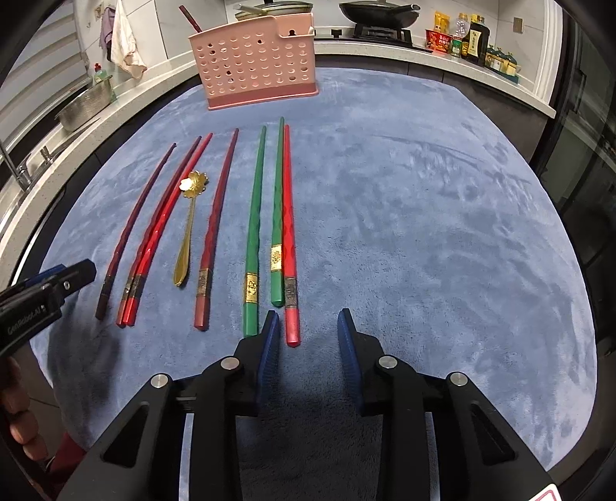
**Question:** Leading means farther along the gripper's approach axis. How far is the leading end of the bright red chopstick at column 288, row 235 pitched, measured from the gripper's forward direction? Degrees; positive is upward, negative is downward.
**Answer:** 42

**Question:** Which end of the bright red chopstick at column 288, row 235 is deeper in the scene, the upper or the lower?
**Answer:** The upper end

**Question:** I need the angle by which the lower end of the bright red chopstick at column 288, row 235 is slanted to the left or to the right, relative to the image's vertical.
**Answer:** 2° to the right

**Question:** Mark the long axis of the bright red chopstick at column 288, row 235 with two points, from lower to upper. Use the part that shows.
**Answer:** column 293, row 347 and column 286, row 125

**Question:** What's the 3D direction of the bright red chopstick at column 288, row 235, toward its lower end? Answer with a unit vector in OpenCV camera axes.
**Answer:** (0.07, 0.81, -0.58)

